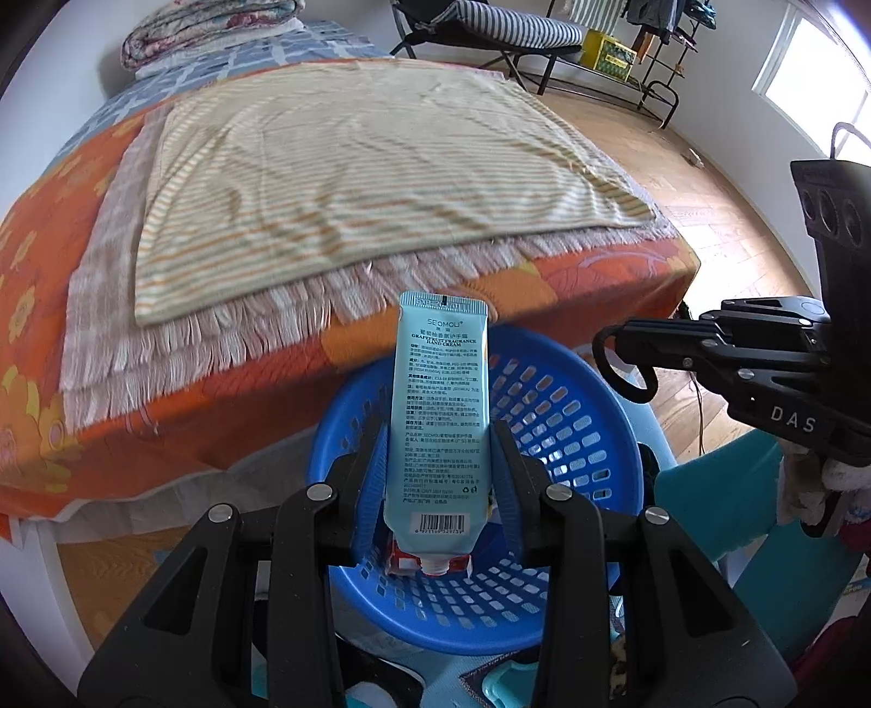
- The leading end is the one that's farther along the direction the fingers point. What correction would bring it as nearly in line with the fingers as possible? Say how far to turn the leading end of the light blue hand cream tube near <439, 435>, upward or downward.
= turn it down by 48°
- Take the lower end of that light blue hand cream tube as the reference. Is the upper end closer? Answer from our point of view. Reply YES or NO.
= NO
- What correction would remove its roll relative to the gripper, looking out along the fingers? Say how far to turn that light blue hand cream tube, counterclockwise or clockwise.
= turn it CCW by 3°
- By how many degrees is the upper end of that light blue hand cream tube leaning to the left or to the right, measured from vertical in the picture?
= right by 2°
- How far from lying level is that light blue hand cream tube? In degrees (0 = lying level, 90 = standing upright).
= 2°
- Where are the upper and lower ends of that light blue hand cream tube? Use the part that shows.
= <443, 293> and <434, 575>
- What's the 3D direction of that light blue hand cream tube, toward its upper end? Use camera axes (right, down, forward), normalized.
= (0.04, -0.91, 0.42)
